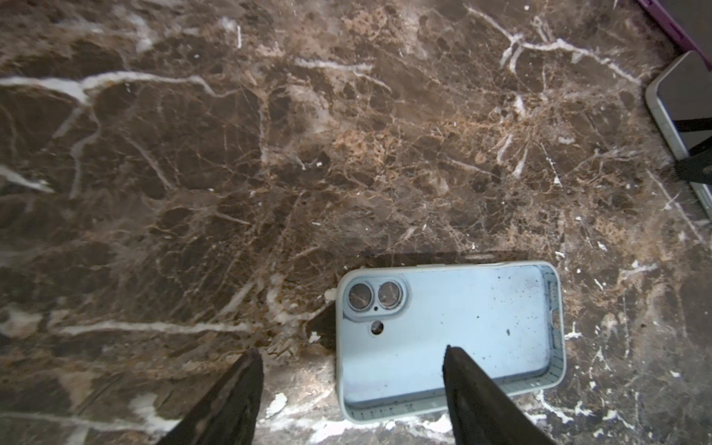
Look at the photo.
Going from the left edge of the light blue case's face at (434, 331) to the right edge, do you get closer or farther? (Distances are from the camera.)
farther
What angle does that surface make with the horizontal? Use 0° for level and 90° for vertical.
1 degree
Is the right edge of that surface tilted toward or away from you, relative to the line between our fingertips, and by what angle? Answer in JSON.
{"direction": "away", "degrees": 12}
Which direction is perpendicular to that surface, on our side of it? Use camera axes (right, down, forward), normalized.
[0.23, -0.07, -0.97]
